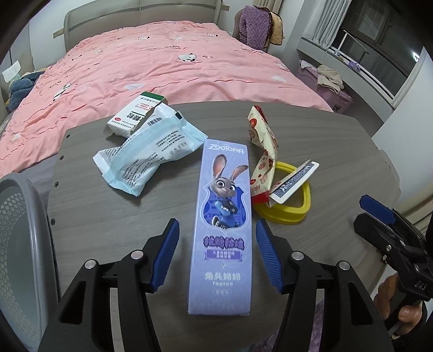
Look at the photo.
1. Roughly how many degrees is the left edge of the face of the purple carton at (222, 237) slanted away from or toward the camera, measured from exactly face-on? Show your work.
Normal (right, down, forward): [0.13, -0.54, -0.83]
Result: 9° toward
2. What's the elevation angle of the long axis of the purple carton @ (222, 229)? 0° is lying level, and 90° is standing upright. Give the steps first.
Ends: lower (217, 316); upper (226, 140)
Axis, upper to lower (right, down, forward): [-0.06, 0.83, -0.55]
Up: [0.17, -0.53, -0.83]
Result: 0°
